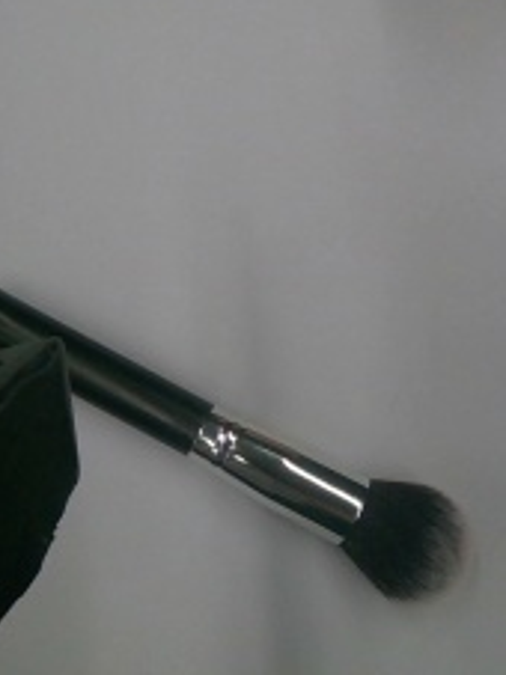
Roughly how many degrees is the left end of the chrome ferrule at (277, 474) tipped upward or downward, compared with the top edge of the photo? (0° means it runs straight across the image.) 31° upward.
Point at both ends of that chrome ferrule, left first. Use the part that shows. (200, 427) and (356, 522)
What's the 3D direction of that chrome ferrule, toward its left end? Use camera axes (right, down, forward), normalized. (-0.85, -0.51, 0.14)
